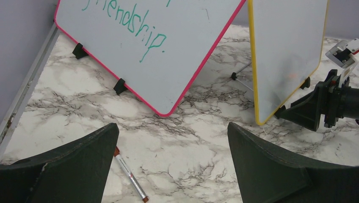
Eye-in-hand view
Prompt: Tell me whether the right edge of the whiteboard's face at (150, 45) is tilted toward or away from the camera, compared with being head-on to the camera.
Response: Toward.

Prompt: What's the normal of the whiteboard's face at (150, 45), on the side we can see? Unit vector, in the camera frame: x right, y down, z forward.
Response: x=-0.43, y=0.12, z=-0.90

